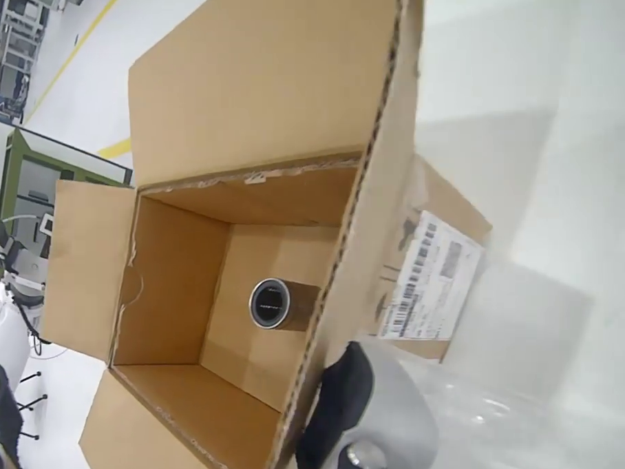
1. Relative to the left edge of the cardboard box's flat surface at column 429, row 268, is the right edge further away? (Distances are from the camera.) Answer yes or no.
Yes
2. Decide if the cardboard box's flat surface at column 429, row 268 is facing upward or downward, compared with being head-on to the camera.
Down
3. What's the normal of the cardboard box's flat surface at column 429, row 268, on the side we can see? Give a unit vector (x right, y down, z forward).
[0.80, 0.13, -0.59]
